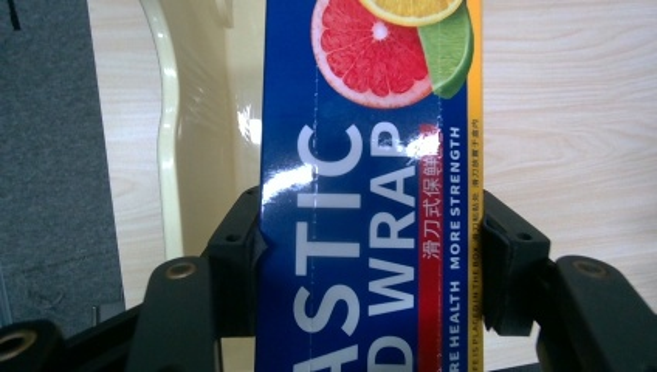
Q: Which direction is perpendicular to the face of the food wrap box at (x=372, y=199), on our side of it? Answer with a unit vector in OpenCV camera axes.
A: (0.02, -0.07, -1.00)
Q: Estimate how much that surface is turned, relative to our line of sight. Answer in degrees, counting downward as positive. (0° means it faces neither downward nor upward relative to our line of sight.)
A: -2
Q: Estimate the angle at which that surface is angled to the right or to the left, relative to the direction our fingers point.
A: 1 degree to the right.
